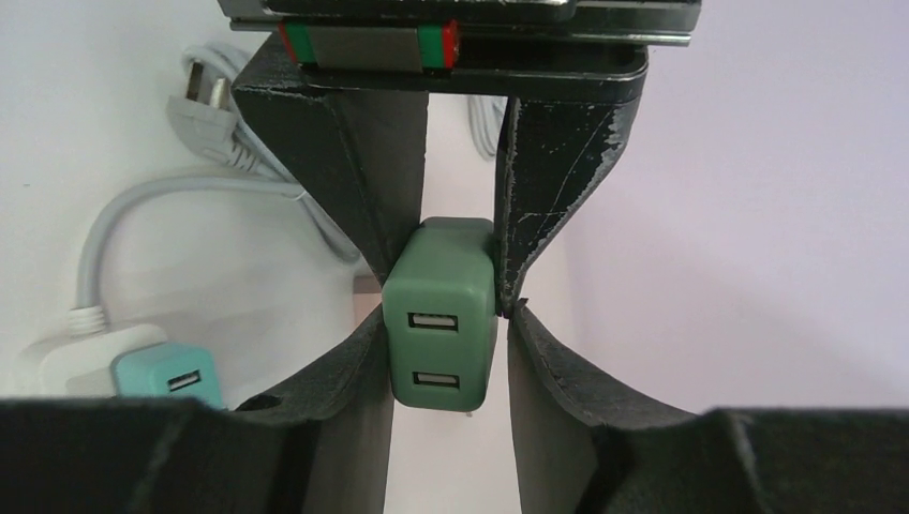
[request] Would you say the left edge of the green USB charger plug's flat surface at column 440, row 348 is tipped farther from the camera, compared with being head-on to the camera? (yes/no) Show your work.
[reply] Normal (right, down, forward): (-0.11, 0.49, -0.86)
Result: Yes.
